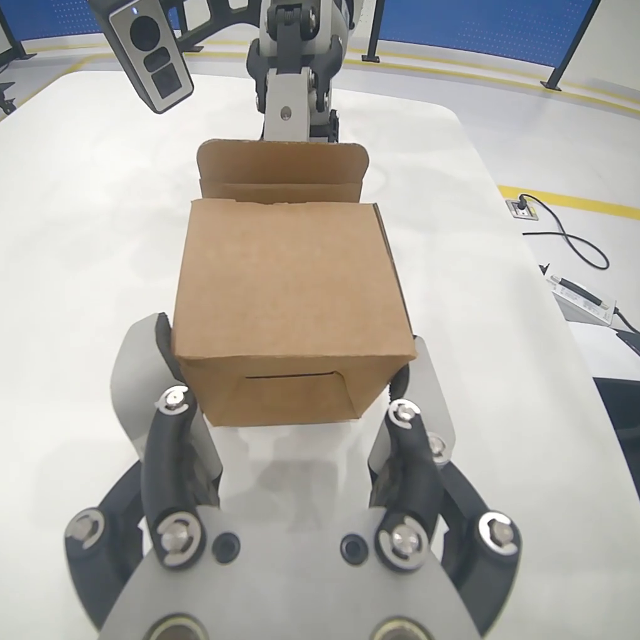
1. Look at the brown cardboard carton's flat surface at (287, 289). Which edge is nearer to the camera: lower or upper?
lower
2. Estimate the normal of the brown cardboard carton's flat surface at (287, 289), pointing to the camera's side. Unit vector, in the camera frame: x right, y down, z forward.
[0.12, -0.58, -0.80]
